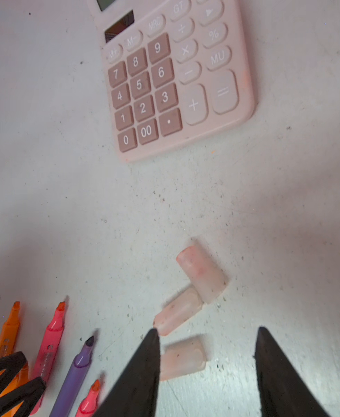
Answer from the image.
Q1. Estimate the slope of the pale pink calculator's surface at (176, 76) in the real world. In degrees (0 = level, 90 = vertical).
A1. 8 degrees

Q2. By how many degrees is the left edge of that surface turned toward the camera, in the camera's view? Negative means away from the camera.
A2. -36

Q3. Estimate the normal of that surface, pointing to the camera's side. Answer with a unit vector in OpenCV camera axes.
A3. [-0.59, 0.06, -0.81]

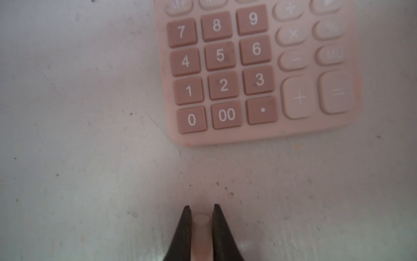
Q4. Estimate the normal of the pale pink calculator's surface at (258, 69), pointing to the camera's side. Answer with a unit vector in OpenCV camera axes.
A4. [-0.01, 0.04, -1.00]

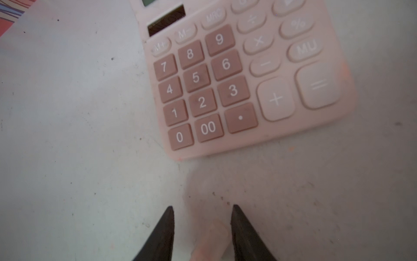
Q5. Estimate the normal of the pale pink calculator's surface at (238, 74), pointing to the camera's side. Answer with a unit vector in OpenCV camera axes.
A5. [-0.26, -0.03, -0.96]

